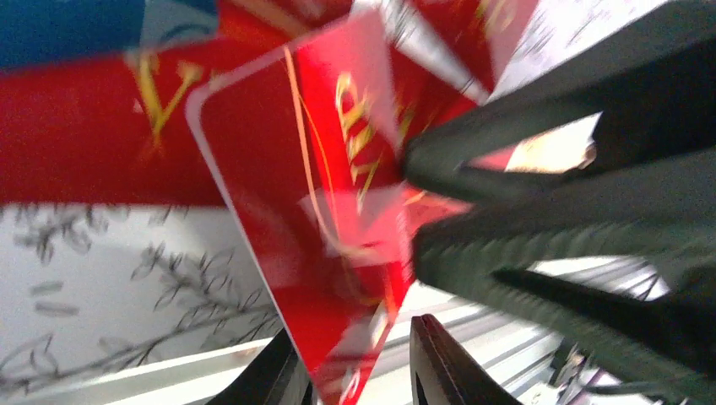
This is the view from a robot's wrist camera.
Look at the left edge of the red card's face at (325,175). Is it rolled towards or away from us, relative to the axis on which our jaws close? Towards.
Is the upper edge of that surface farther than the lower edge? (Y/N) N
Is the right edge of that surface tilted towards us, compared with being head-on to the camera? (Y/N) N
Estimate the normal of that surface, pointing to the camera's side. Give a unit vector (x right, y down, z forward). [0.69, 0.25, -0.68]
